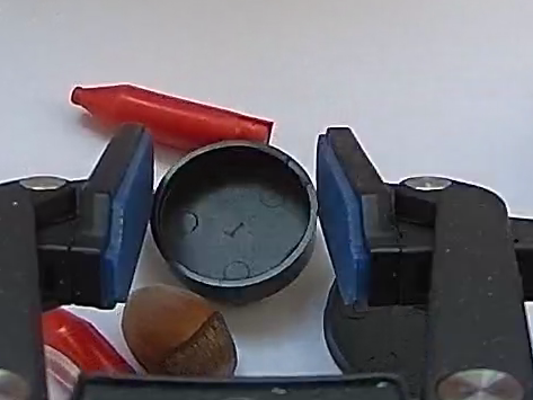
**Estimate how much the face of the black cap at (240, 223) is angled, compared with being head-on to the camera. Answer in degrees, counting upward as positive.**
20

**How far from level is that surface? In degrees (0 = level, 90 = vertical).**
9°

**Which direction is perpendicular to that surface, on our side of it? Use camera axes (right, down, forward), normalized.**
(0.02, -0.36, -0.93)

